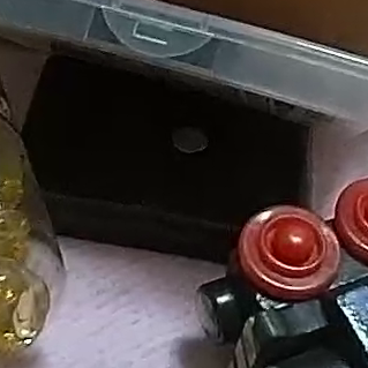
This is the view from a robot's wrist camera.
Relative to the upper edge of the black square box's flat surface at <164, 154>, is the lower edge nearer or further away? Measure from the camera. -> Nearer
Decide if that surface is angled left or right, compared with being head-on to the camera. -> Right
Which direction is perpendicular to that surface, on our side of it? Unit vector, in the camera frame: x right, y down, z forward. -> (0.13, -0.65, -0.75)
